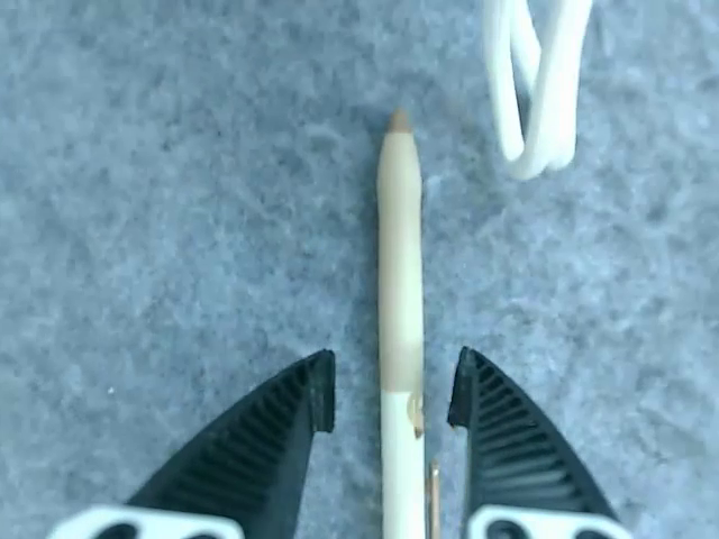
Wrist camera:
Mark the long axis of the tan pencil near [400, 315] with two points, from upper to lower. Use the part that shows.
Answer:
[399, 110] and [402, 538]
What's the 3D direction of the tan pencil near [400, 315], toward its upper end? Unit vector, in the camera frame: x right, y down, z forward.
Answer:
(-0.01, -1.00, 0.01)
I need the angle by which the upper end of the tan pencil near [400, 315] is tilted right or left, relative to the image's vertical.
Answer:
0 degrees
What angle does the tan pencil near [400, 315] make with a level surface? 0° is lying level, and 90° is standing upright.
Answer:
1 degree
